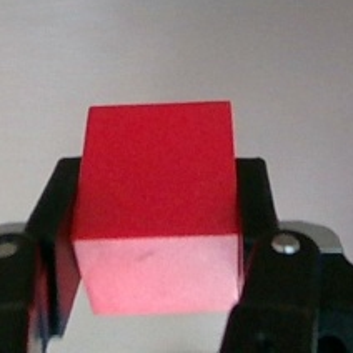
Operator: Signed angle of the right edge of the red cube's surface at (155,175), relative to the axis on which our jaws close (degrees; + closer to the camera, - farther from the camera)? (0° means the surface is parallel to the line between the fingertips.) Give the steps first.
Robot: Normal (right, down, forward): [-0.05, -0.56, -0.82]
Line between the fingertips: [1.00, -0.01, -0.04]
Result: 1
